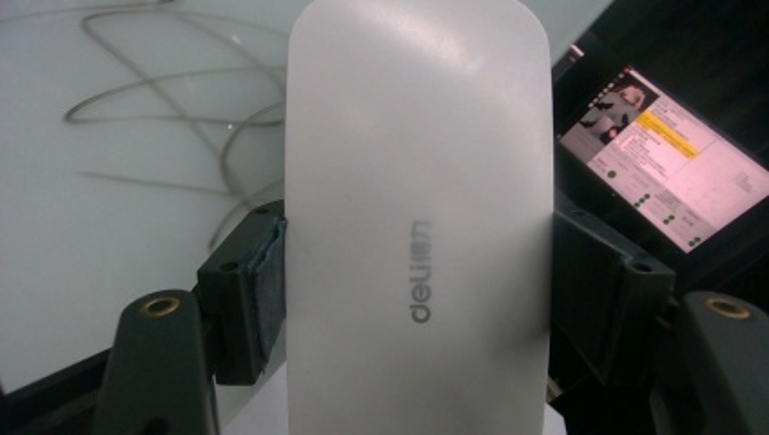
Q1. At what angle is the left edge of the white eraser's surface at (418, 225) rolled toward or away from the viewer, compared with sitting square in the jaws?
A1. 0°

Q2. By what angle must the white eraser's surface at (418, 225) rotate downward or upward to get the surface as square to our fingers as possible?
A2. turn it 20° downward

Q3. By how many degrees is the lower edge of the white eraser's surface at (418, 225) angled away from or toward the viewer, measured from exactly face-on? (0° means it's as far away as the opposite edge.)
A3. 1° toward the viewer

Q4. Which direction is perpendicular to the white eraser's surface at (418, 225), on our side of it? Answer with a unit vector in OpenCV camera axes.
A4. x=0.01, y=-0.04, z=-1.00

